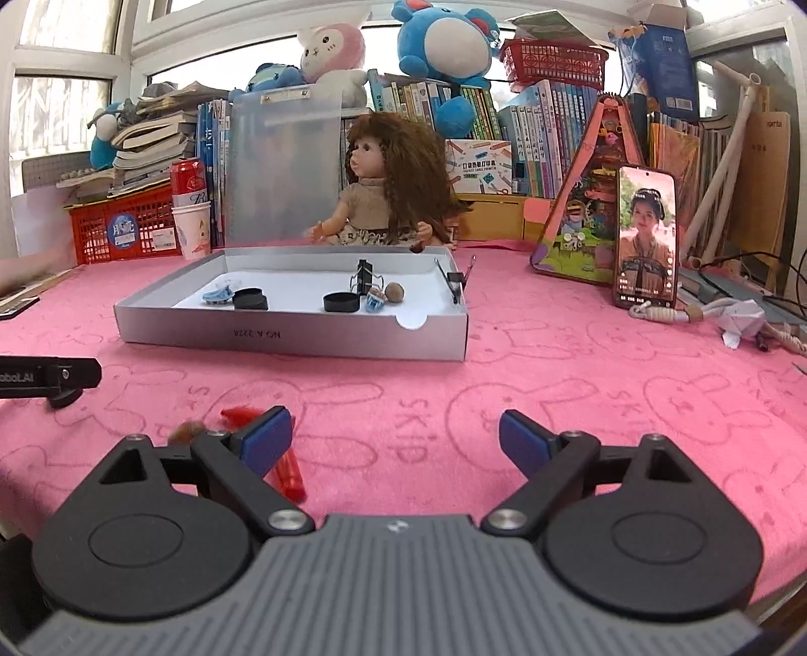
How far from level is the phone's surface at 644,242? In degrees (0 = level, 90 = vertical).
68 degrees
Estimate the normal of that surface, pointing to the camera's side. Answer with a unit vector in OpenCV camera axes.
(-0.32, 0.01, -0.95)
